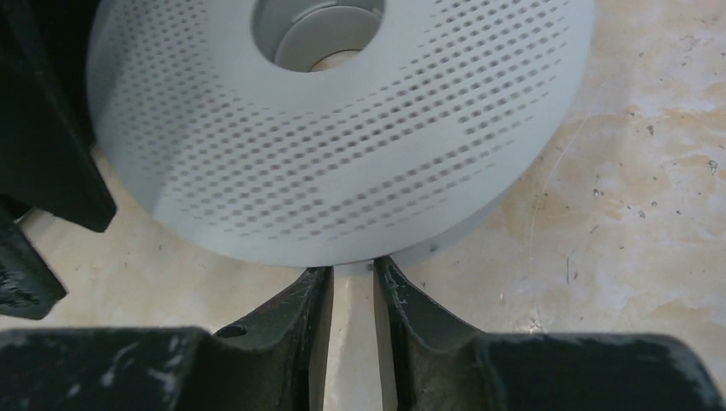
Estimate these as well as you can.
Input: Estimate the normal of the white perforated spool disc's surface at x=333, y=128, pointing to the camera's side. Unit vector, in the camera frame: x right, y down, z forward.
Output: [-0.17, -0.23, -0.96]
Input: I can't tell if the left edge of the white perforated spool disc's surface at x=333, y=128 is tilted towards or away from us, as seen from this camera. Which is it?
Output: away
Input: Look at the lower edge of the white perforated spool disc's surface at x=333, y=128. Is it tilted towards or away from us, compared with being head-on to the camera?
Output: towards
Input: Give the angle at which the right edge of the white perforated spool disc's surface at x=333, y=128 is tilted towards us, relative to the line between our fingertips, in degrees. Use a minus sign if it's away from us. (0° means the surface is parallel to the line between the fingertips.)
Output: 11
